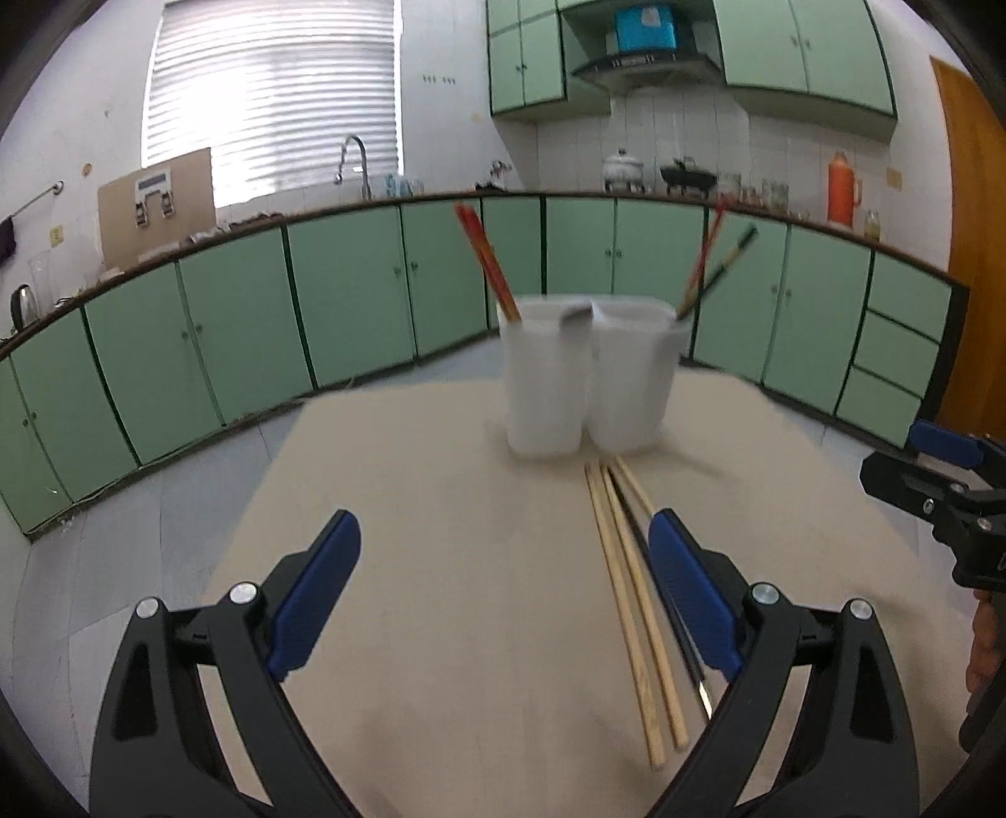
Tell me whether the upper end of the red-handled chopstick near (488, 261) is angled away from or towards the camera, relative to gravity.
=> Towards
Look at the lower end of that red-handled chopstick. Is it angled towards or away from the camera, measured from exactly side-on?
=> Away
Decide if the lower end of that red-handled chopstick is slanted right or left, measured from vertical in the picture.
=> Right
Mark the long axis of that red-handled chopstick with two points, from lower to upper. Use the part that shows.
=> (515, 322) and (461, 201)
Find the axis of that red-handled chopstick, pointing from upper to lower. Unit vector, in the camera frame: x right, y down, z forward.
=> x=0.32, y=0.53, z=0.79
